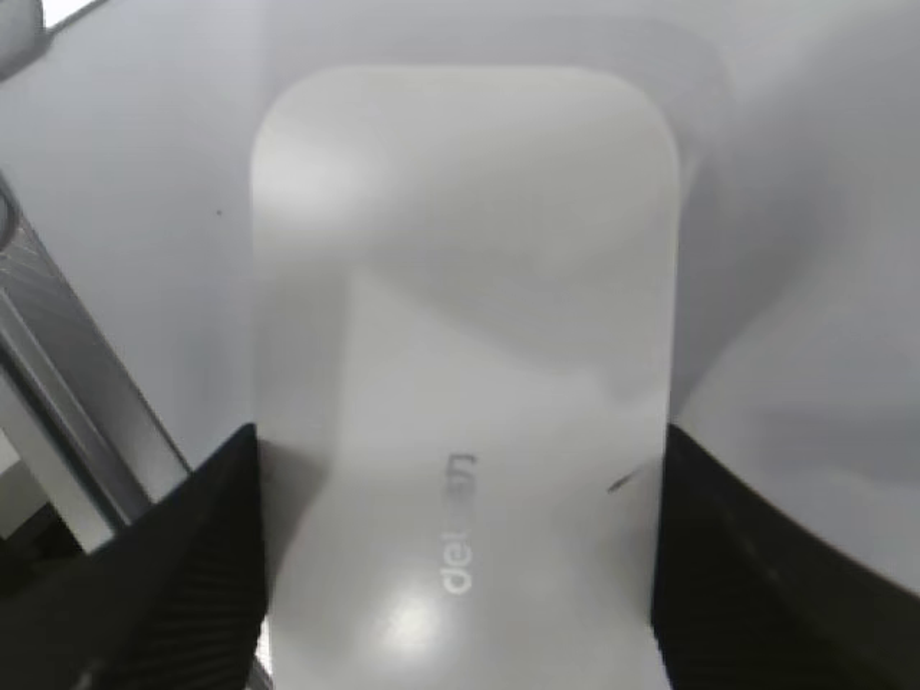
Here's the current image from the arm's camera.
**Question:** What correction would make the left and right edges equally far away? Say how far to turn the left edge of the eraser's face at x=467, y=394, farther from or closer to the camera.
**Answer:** Turn it closer to the camera by 3 degrees

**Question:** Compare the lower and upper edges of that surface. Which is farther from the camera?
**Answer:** Lower

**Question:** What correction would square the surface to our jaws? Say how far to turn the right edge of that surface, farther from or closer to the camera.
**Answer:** Turn it farther from the camera by 5 degrees

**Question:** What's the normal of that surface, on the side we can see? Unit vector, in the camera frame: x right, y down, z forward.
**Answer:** x=-0.06, y=0.29, z=-0.96

